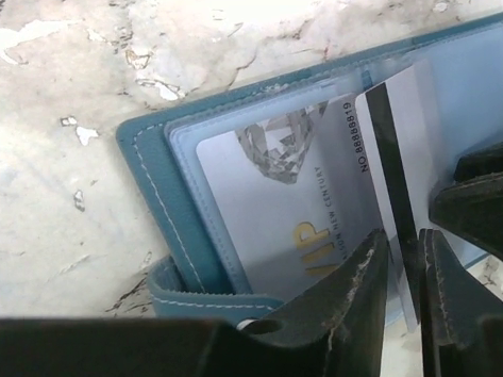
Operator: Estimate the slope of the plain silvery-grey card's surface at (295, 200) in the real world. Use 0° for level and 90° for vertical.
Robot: 2 degrees.
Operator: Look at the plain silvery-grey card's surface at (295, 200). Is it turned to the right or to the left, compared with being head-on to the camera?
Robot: Right.
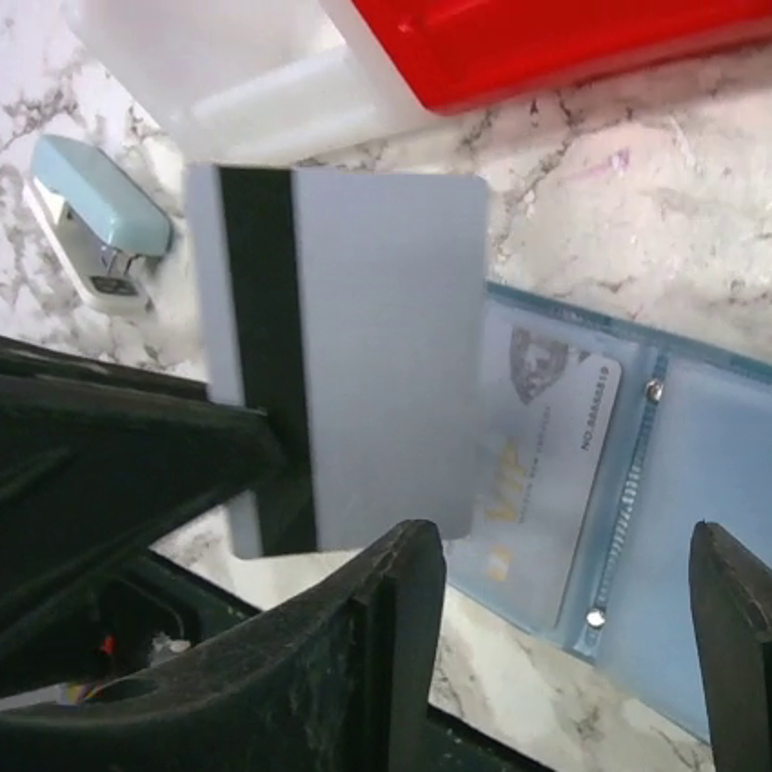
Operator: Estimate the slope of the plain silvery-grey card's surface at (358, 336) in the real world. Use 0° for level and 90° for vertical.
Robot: 63 degrees.
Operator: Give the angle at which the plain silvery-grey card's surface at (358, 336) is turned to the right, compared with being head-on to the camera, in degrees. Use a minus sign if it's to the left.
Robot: 9
